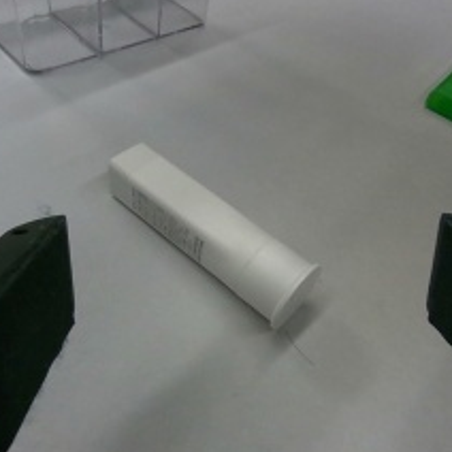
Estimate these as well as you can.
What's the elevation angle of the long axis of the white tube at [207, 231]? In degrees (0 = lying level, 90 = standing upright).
1°.
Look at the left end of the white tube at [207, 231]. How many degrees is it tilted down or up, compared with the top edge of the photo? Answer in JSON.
{"direction": "up", "degrees": 37}
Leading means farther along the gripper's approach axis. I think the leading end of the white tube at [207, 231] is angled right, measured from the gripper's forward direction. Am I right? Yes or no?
No.
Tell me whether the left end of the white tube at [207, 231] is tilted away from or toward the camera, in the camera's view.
Away.
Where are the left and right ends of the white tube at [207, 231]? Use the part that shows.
[112, 158] and [304, 304]
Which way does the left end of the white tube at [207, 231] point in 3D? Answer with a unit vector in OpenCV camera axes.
x=-0.75, y=-0.56, z=0.34
